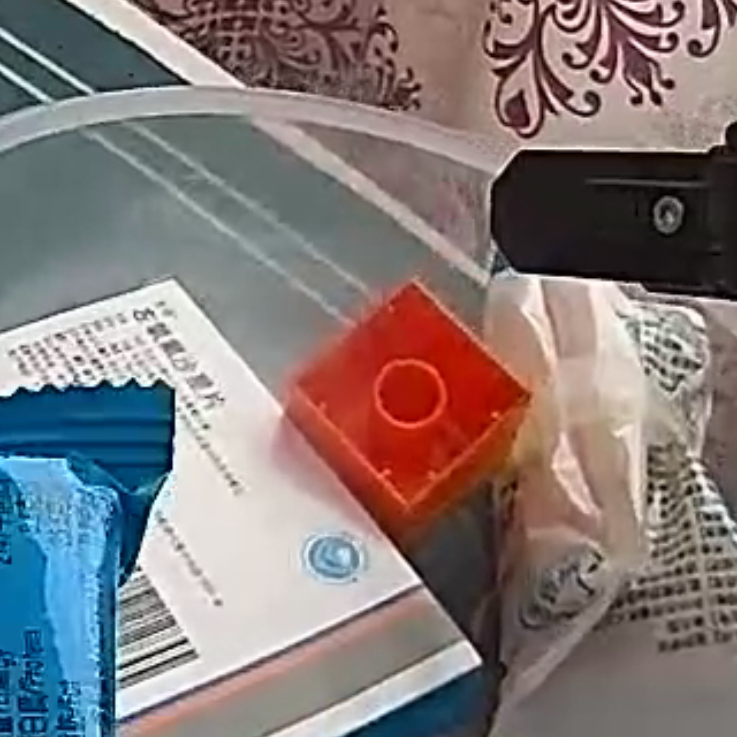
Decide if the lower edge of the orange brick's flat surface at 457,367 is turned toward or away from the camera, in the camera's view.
toward
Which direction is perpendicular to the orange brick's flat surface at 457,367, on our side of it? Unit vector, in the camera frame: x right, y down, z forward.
x=-0.02, y=-0.27, z=-0.96
